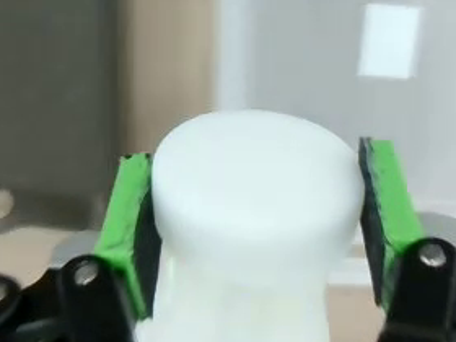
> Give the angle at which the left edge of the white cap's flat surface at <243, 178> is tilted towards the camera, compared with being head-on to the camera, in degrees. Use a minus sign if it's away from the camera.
0
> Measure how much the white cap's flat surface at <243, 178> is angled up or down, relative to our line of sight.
43° up.
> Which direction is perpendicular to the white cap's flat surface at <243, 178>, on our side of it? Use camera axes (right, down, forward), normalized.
(-0.01, -0.69, -0.73)
